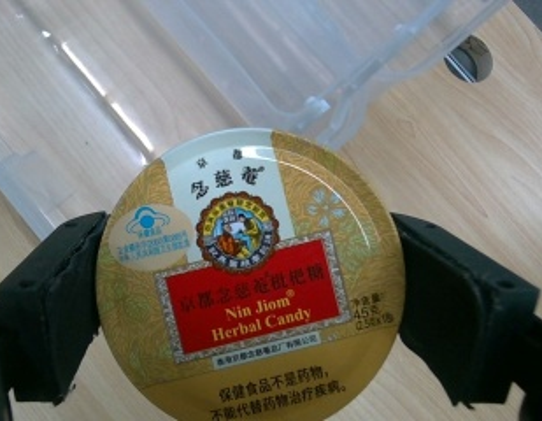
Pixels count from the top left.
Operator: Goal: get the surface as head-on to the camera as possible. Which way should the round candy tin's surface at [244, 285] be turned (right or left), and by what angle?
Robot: turn it 6 degrees left
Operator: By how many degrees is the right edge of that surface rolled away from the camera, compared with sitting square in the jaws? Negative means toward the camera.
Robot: 1
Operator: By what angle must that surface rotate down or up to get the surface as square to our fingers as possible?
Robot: turn it 18 degrees down
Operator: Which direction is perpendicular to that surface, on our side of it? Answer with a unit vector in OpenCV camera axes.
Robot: x=0.17, y=0.00, z=-0.99
